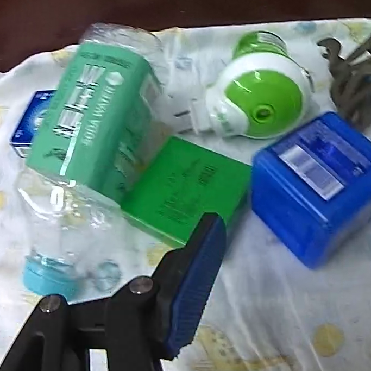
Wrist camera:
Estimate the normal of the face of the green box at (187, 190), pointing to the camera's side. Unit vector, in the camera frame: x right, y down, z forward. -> [-0.15, -0.51, -0.85]
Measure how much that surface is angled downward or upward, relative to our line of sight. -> 30° up
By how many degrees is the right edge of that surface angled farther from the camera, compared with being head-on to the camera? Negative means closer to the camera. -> -10
